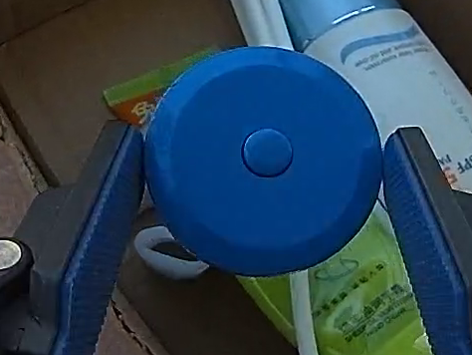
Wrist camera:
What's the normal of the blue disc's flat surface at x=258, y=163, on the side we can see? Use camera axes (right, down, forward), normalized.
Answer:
x=0.02, y=-0.13, z=-0.99
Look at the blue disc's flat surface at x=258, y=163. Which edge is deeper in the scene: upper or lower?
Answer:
the upper edge
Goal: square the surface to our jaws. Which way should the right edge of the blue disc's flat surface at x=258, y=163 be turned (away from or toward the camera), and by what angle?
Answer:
turn it 3° toward the camera
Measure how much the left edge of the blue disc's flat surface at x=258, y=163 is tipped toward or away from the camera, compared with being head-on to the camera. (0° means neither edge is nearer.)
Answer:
3° toward the camera
